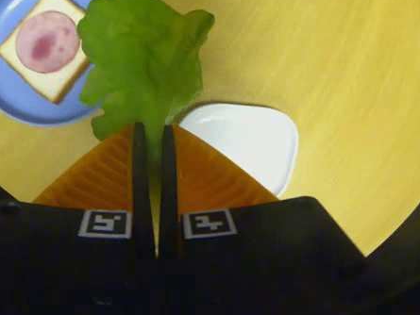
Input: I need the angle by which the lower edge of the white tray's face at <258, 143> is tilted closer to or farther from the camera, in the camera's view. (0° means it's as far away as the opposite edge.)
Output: 10° farther from the camera.
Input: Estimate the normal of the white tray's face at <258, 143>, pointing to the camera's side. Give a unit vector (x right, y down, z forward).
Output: x=0.05, y=0.22, z=-0.97
